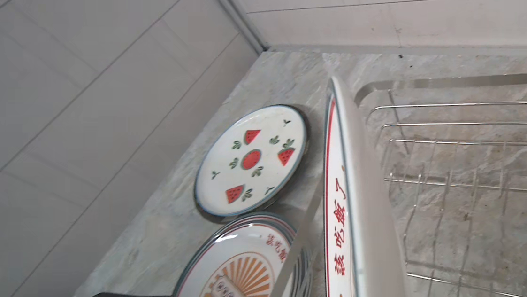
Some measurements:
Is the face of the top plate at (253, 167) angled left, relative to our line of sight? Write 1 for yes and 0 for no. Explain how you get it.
Normal (right, down, forward): x=-0.57, y=-0.58, z=-0.58
Result: 1

